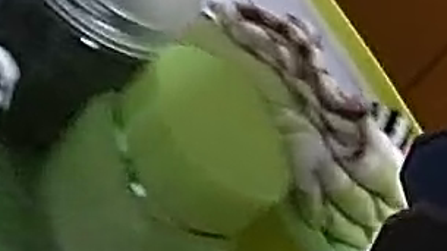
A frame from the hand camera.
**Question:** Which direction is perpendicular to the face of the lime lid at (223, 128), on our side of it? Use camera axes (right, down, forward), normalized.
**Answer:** (0.66, -0.52, -0.54)

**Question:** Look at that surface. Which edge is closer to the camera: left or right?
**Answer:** Left

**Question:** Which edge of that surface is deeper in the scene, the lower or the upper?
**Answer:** Upper

